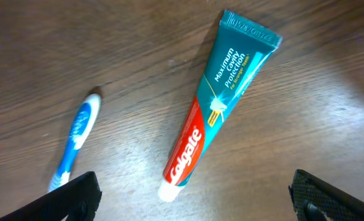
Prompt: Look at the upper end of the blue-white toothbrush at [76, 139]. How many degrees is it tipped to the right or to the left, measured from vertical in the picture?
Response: 23° to the right

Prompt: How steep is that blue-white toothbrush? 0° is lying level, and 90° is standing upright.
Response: 2°

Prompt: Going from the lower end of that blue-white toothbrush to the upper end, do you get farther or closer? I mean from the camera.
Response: closer

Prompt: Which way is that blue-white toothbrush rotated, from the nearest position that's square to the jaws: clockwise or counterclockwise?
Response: clockwise

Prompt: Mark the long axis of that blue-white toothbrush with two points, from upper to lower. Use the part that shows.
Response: [96, 93] and [54, 192]

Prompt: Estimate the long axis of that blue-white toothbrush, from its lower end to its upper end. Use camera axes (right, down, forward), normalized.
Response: (0.51, -0.73, -0.45)

